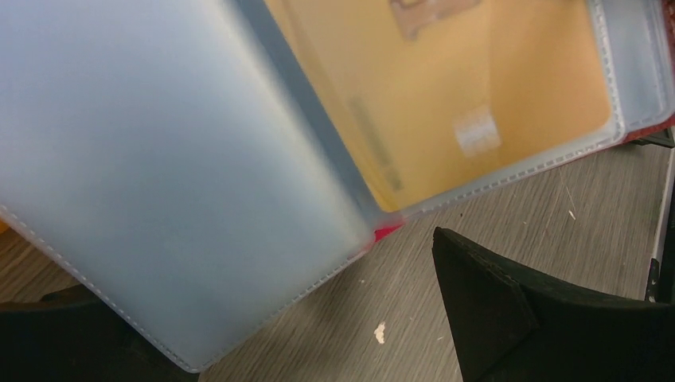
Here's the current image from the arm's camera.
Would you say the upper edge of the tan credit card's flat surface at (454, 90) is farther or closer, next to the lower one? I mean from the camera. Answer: closer
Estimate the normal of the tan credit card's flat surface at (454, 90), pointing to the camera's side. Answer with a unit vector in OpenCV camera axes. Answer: (-0.09, 0.41, -0.91)
